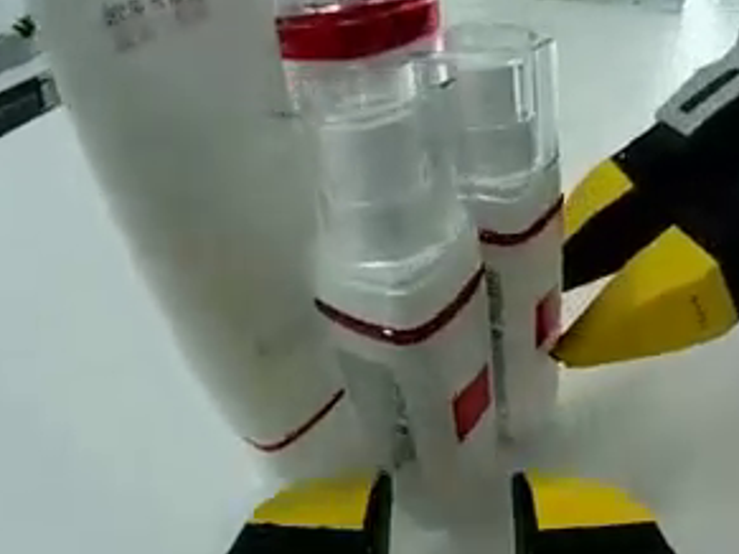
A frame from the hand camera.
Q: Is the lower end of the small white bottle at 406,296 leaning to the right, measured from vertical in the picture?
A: yes
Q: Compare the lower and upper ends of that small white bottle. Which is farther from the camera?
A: the lower end
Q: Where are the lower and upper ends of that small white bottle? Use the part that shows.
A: 458,515 and 360,76
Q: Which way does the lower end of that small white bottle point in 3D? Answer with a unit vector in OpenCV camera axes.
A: [0.22, 0.87, 0.44]
